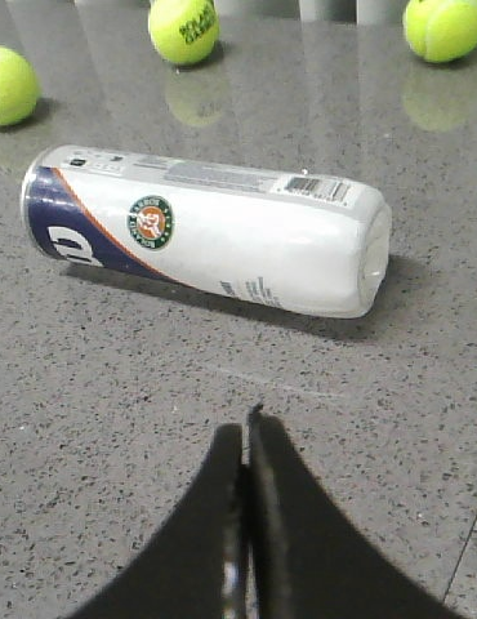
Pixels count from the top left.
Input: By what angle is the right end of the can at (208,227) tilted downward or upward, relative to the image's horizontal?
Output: down by 12 deg
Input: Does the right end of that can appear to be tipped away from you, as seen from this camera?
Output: no
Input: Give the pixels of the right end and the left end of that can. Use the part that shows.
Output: (386,265) and (21,187)
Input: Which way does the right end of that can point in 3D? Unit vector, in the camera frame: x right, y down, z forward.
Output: [0.89, 0.24, -0.39]
